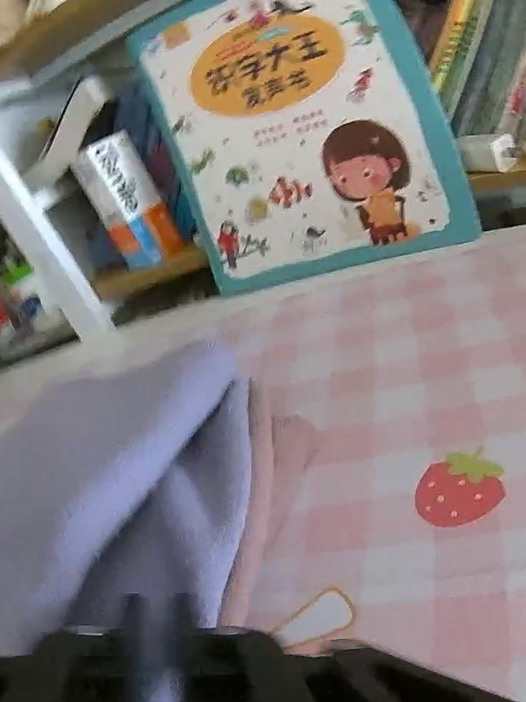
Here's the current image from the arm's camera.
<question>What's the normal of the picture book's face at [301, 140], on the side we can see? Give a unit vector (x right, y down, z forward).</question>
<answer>x=-0.35, y=0.24, z=-0.90</answer>
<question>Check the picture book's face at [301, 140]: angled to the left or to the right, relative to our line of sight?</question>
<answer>to the left</answer>
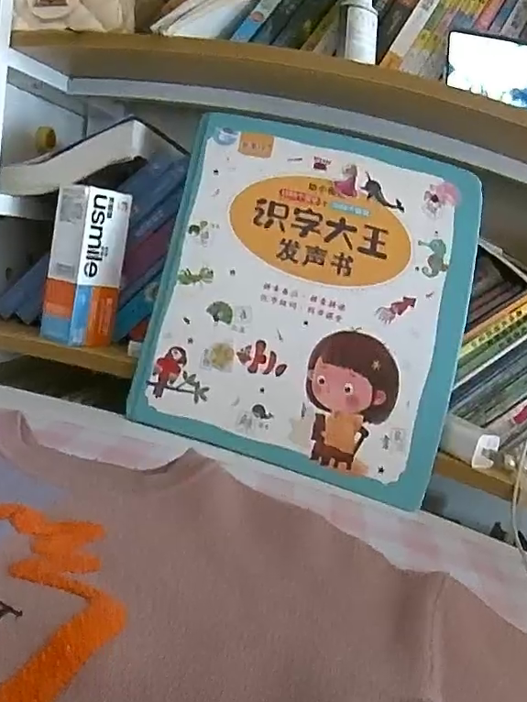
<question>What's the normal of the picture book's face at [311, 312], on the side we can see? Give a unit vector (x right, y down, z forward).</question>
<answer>x=-0.10, y=-0.22, z=-0.97</answer>
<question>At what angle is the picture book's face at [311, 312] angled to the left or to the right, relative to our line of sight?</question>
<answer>to the left by 2°</answer>
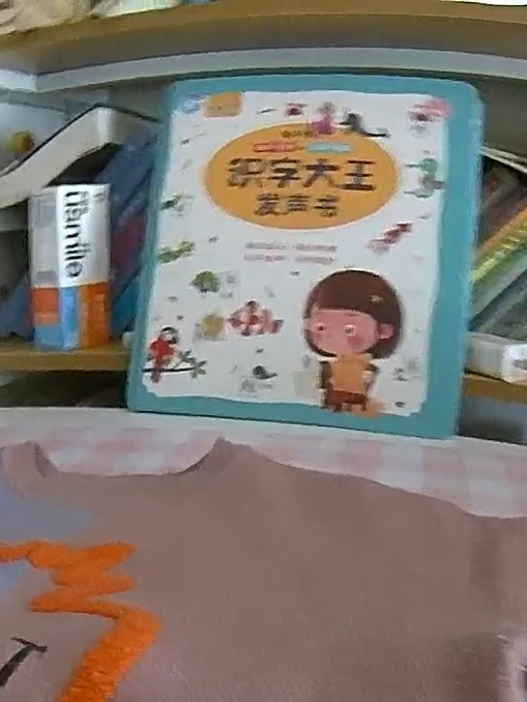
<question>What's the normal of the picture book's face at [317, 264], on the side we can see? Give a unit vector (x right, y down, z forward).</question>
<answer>x=-0.26, y=-0.15, z=-0.95</answer>
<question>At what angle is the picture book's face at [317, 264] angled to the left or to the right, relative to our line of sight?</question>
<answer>to the left by 11°</answer>
